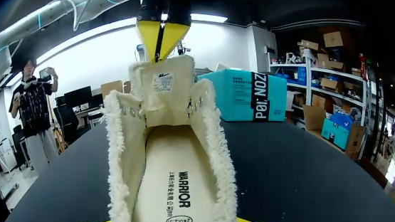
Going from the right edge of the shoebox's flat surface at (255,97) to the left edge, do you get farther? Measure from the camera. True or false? False
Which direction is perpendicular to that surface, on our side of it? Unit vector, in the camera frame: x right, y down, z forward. x=0.20, y=0.18, z=-0.96
